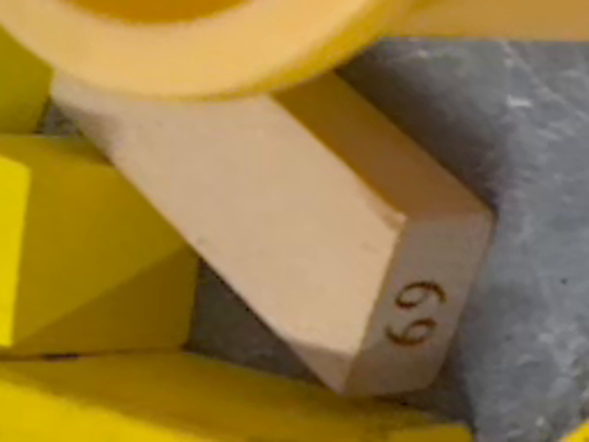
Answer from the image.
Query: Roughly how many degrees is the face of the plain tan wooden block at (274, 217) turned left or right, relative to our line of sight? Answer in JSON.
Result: {"direction": "left", "degrees": 55}
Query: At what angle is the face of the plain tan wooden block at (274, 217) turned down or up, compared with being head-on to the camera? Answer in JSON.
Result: {"direction": "none", "degrees": 0}
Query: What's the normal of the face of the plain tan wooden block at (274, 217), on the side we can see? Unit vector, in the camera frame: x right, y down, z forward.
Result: [-0.81, 0.00, -0.58]
